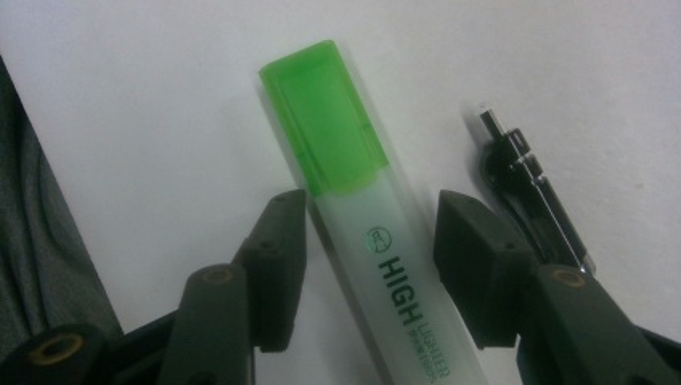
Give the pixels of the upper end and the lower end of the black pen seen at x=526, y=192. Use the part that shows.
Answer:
x=482, y=113 and x=575, y=279
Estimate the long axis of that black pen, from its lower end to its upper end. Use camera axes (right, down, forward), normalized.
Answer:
[-0.48, -0.88, 0.04]
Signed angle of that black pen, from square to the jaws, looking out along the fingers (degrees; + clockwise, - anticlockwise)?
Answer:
-30
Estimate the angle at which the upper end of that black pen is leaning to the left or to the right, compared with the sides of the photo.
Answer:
29° to the left
